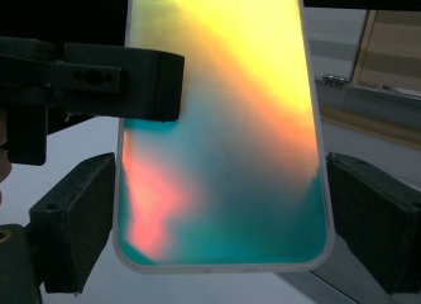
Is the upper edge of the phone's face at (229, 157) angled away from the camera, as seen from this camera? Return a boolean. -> true
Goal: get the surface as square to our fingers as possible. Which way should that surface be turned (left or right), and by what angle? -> 0 degrees
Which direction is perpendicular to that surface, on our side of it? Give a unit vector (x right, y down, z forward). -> (0.06, -0.32, -0.94)
